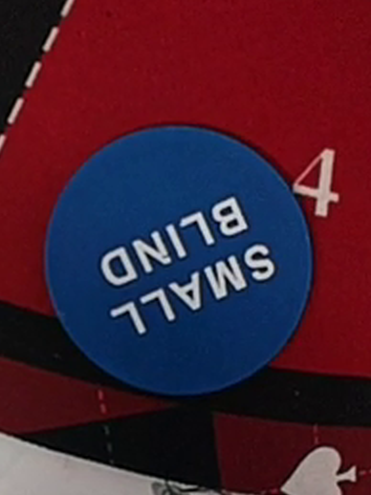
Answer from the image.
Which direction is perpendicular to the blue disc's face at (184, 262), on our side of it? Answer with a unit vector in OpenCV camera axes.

x=0.16, y=0.00, z=-0.99

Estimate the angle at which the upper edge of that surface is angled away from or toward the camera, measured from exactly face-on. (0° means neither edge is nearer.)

toward by 1 degree

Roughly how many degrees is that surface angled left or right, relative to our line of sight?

right by 9 degrees

